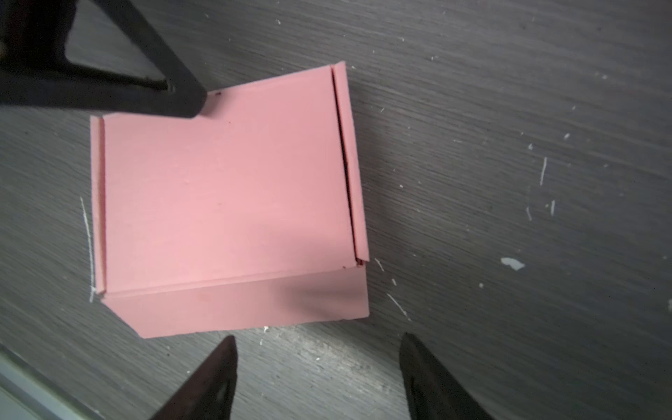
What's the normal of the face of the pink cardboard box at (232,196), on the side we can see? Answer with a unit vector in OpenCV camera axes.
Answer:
x=-0.07, y=-0.12, z=-0.99
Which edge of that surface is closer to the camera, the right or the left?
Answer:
the right edge
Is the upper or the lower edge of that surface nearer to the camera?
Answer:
the lower edge
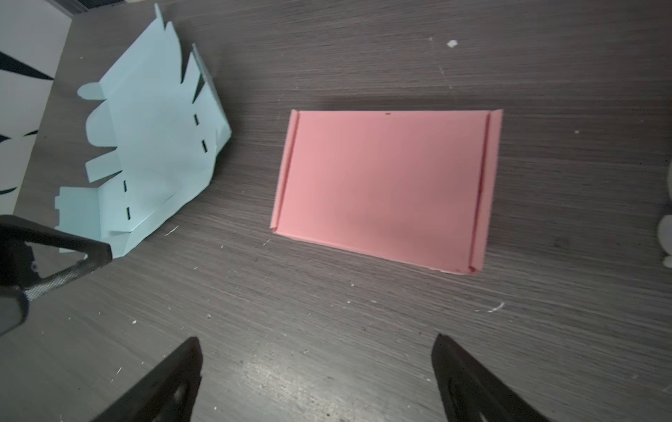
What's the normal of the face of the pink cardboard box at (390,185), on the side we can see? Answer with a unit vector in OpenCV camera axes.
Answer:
x=-0.30, y=-0.17, z=-0.94
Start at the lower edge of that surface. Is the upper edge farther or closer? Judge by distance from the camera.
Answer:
farther
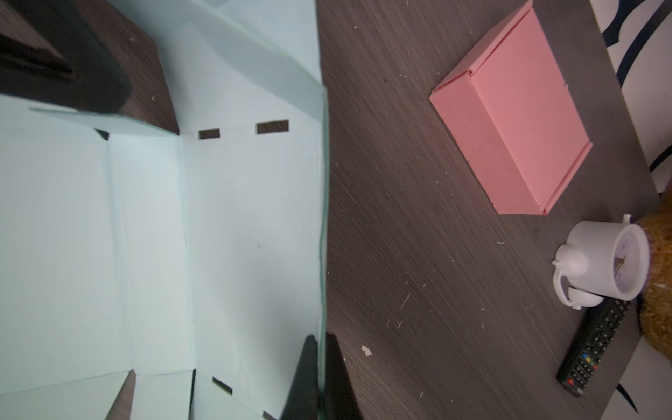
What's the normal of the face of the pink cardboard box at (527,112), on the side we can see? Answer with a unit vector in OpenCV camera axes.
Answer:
x=0.33, y=0.02, z=-0.94
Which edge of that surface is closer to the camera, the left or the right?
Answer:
the left edge
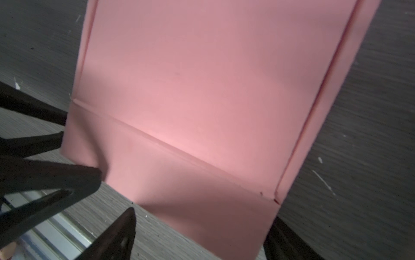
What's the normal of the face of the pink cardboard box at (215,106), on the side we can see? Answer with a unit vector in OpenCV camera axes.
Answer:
x=-0.22, y=0.05, z=-0.97
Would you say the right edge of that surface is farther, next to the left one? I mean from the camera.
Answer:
nope
